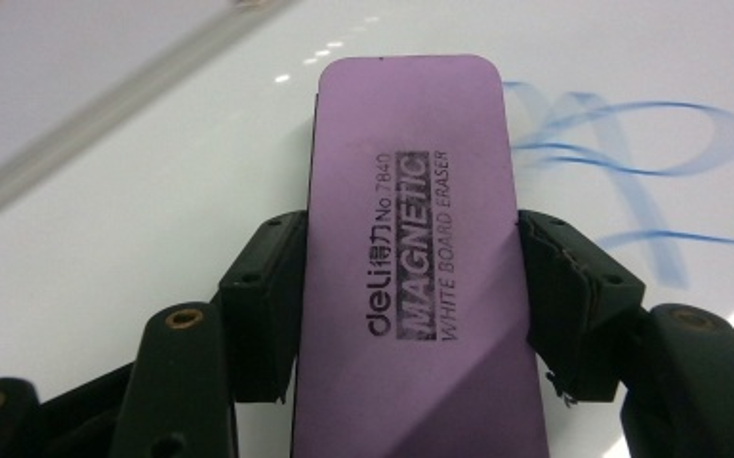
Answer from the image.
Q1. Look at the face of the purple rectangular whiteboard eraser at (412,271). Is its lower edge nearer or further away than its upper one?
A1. Nearer

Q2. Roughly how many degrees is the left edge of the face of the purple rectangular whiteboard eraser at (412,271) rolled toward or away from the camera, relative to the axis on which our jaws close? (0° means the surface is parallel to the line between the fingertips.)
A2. 2° away from the camera

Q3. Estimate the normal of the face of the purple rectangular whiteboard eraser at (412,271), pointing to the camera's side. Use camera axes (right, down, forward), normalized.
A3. (-0.04, -0.35, -0.94)

